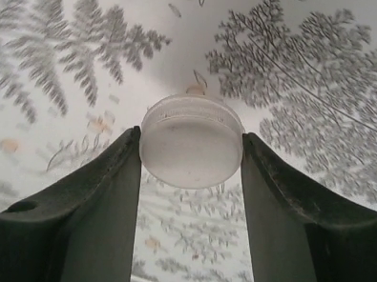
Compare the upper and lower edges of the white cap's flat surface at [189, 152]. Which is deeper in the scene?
Lower.
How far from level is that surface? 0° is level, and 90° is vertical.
9 degrees.
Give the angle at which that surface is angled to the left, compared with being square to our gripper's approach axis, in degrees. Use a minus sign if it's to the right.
-1
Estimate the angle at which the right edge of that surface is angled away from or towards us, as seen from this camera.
0 degrees.
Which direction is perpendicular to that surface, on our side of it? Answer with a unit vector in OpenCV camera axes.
[0.00, 0.64, -0.77]
